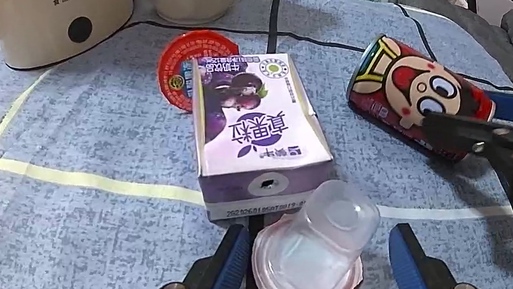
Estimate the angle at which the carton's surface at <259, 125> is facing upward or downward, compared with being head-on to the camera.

Up by 43°

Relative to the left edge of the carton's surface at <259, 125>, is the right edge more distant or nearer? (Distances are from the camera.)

More distant

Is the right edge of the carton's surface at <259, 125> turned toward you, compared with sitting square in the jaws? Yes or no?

No

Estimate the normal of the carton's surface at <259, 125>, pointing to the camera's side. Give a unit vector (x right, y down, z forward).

[0.10, -0.64, -0.76]

